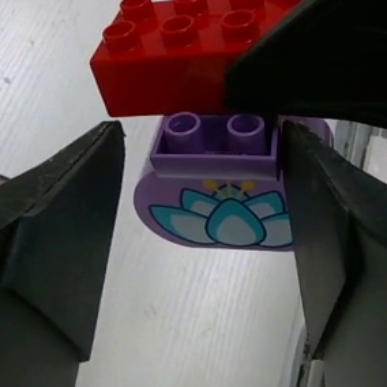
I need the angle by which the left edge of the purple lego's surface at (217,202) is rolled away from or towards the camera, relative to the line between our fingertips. away by 12 deg
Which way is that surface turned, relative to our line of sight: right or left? left
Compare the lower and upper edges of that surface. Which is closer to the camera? upper
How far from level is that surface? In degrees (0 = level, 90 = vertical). 72 deg
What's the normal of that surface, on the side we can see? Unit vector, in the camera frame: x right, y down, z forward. x=-0.23, y=0.77, z=-0.59
